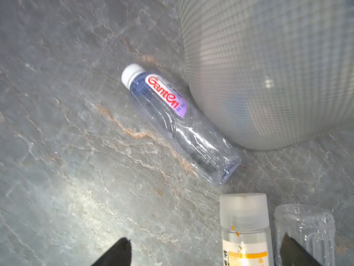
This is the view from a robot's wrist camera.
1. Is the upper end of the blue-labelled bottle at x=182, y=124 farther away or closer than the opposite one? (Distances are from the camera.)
Farther away
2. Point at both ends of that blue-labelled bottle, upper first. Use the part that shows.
x=126, y=67 and x=230, y=174
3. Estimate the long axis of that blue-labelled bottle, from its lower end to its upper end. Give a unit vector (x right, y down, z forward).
x=-0.71, y=-0.68, z=0.18
